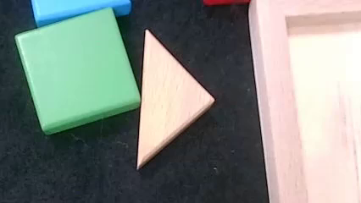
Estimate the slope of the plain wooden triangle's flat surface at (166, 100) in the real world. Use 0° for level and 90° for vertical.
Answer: 2°
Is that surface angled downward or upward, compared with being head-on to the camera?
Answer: Up
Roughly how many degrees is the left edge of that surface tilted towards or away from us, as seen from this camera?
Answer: Towards by 6°
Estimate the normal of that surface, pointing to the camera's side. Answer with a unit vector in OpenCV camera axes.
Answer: [0.13, -0.35, -0.93]
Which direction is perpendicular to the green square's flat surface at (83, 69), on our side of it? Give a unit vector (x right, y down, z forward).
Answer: [0.15, -0.32, -0.94]
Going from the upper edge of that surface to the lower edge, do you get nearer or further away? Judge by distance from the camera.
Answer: Nearer
